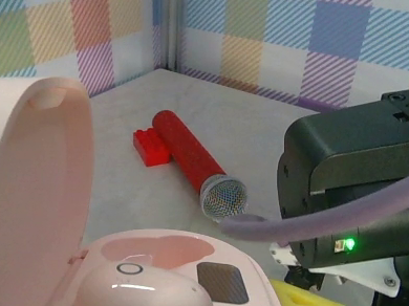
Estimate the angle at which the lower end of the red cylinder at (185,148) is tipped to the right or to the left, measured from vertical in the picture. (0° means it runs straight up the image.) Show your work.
Ends: lower (212,183); upper (159,113)
Result: 37 degrees right.
